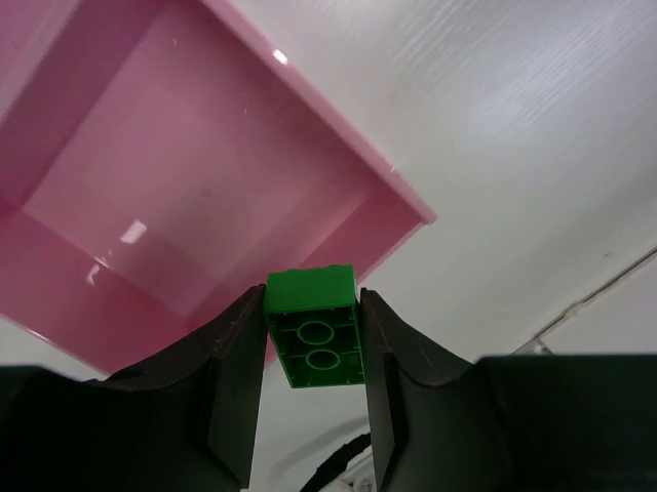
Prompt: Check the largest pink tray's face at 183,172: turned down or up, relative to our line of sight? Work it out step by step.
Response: Normal (right, down, forward): x=0.05, y=0.42, z=-0.91
Result: Down

